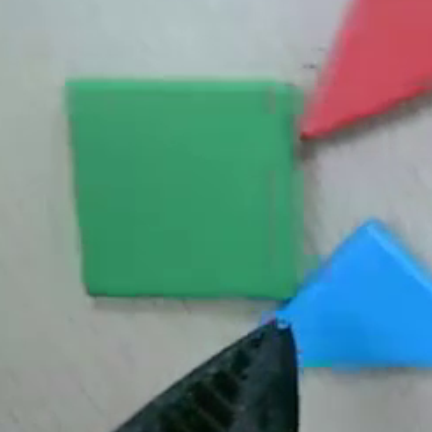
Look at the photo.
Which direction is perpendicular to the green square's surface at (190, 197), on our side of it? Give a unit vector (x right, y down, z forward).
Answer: [-0.16, 0.20, -0.97]
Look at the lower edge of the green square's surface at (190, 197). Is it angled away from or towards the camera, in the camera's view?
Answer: away from the camera
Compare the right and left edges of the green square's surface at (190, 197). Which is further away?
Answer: the left edge
